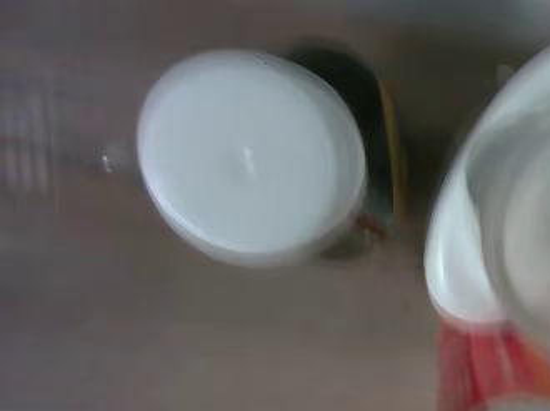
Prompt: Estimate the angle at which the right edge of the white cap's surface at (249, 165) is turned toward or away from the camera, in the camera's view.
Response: 19 degrees toward the camera

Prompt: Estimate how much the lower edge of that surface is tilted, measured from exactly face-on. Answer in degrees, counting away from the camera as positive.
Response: 3

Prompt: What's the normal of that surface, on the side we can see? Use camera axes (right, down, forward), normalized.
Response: [-0.30, 0.12, -0.95]

